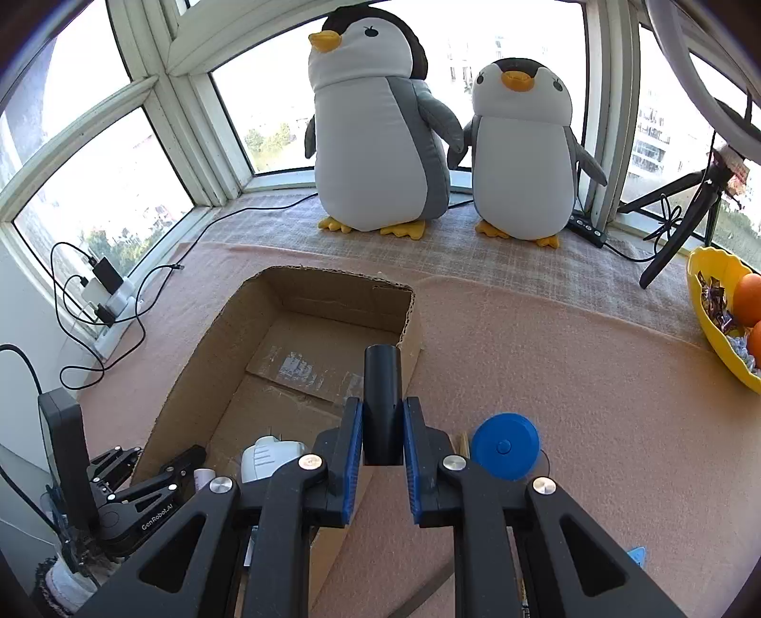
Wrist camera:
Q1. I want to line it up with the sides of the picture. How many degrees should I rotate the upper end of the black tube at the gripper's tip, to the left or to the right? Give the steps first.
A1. Ends: upper x=381, y=344; lower x=384, y=466
Result: turn it 2 deg right

